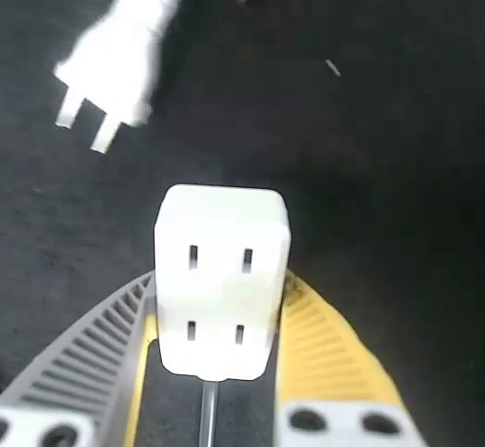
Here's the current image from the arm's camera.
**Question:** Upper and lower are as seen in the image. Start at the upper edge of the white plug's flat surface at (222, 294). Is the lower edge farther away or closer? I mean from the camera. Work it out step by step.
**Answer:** Normal (right, down, forward): (-0.02, 0.50, -0.87)
Result: farther away

